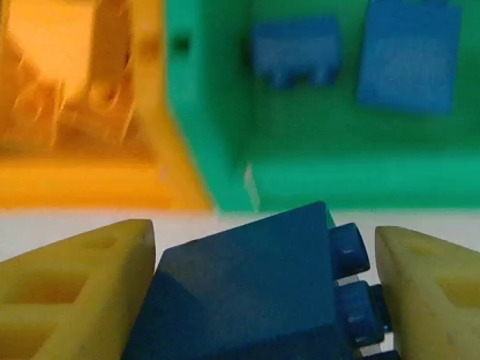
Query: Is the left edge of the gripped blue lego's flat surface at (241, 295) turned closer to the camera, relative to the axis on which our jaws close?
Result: No
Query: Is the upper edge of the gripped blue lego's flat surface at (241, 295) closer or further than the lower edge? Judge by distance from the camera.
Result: Further
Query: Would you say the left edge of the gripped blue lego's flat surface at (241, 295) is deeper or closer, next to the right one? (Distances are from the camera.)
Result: Deeper
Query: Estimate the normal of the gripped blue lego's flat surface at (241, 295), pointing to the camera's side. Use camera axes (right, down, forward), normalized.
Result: [-0.38, -0.81, -0.45]
